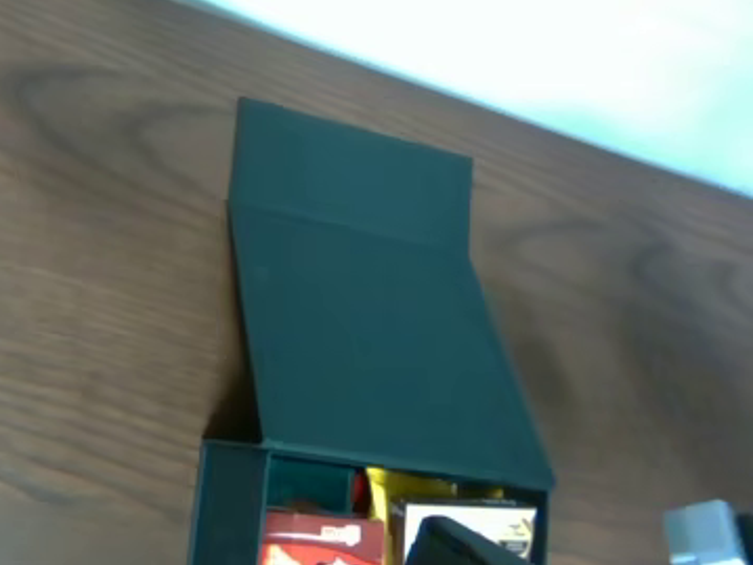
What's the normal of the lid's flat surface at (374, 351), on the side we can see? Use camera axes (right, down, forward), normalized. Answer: [0.56, -0.56, -0.61]
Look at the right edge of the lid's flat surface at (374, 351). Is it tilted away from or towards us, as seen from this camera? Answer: Away from us.
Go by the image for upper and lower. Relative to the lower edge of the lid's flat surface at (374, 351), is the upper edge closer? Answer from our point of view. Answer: No.
